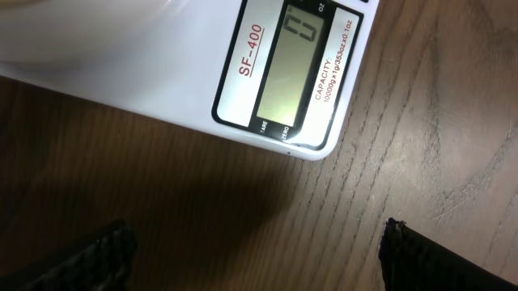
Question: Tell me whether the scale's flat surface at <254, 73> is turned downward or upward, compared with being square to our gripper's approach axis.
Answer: Upward.

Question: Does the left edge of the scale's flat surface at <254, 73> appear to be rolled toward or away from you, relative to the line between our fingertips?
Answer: Toward me.

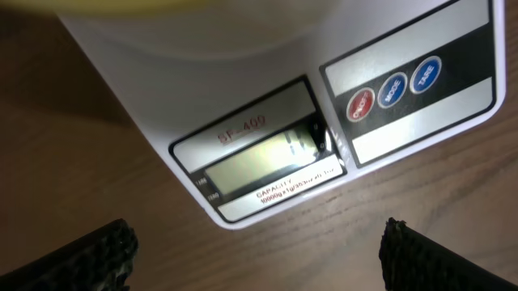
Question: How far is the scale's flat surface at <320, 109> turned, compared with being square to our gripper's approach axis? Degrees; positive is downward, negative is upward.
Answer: 1

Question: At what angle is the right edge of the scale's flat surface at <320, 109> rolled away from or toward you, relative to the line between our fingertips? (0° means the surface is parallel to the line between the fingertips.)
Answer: Away from me by 4 degrees.

